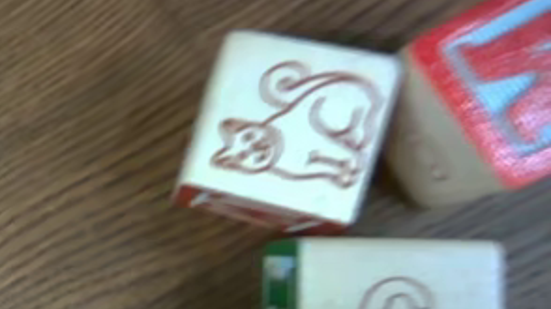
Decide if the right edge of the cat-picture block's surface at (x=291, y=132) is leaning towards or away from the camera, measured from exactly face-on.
away from the camera

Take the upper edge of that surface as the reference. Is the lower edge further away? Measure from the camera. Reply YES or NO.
NO

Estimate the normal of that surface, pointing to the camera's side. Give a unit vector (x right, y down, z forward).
(0.21, -0.18, -0.96)

